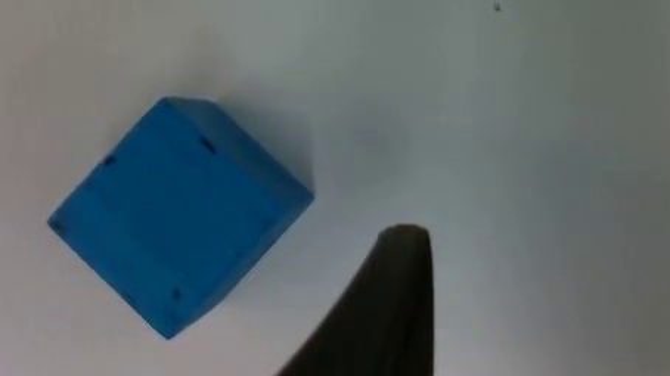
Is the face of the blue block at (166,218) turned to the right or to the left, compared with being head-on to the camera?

Left

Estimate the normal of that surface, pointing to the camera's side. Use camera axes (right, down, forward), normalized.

[-0.16, 0.07, -0.98]

